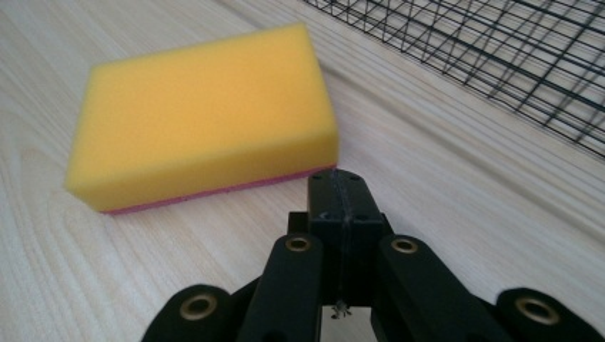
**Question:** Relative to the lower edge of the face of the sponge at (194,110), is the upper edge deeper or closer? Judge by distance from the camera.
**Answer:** Deeper.

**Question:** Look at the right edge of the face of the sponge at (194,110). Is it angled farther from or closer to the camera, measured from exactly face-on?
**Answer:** Closer to the camera.

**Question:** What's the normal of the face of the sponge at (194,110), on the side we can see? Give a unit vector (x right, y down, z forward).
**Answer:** (-0.10, -0.46, -0.88)

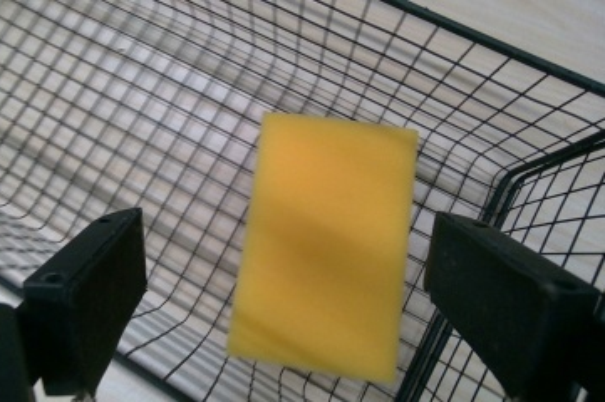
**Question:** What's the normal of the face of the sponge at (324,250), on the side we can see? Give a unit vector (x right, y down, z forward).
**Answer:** (0.09, -0.24, -0.97)

